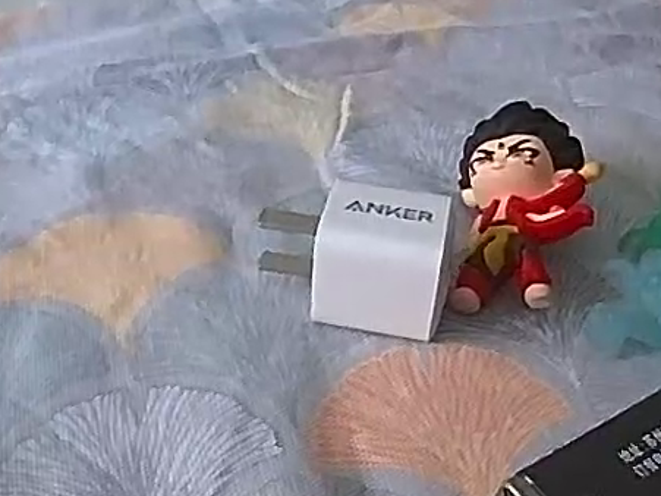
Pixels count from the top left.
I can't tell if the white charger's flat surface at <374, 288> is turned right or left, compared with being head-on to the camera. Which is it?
Left
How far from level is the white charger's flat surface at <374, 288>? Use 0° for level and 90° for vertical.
90 degrees
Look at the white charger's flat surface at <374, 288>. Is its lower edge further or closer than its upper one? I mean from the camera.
Further
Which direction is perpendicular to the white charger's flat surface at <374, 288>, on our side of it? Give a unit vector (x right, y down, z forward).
(-0.20, 0.57, -0.80)
